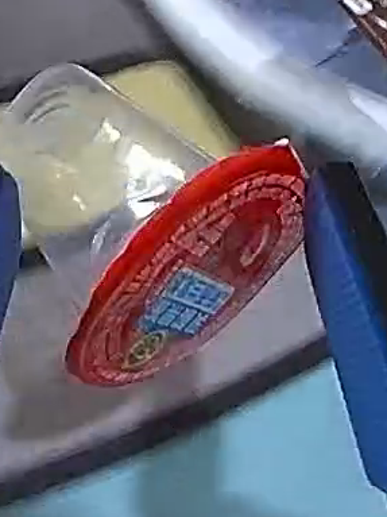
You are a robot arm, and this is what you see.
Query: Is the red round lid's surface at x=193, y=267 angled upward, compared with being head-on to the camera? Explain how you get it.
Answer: Normal (right, down, forward): x=0.64, y=0.65, z=-0.41
Result: No.
